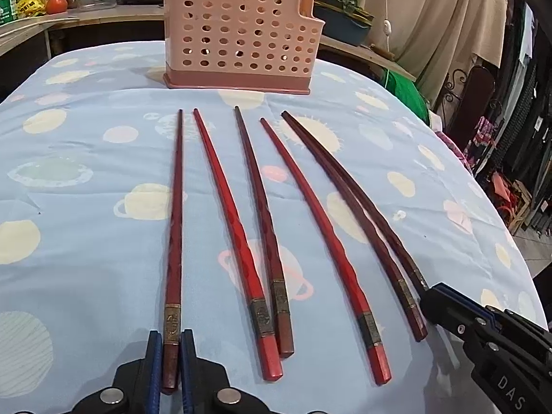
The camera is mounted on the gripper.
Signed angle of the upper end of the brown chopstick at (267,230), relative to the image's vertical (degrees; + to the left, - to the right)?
11
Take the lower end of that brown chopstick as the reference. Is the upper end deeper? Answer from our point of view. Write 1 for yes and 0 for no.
1
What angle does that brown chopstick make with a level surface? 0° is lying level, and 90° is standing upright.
0°
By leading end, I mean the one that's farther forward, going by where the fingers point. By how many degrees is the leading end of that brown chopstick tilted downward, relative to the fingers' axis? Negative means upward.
-40
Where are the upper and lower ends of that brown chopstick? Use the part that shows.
(235,106) and (286,358)
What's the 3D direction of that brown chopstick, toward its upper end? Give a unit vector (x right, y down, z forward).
[-0.18, -0.70, 0.69]
